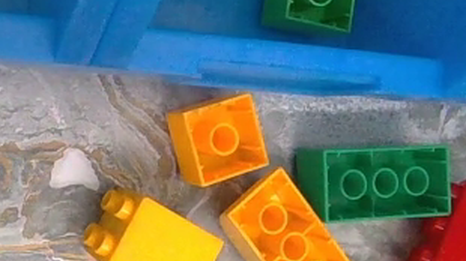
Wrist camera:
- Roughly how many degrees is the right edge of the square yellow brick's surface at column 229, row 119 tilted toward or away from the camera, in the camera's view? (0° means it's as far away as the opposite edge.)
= 26 degrees away
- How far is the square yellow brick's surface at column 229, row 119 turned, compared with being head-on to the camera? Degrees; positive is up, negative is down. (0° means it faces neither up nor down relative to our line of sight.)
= -3
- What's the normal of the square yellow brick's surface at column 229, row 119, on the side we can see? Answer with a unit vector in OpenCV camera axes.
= (0.45, 0.06, -0.89)
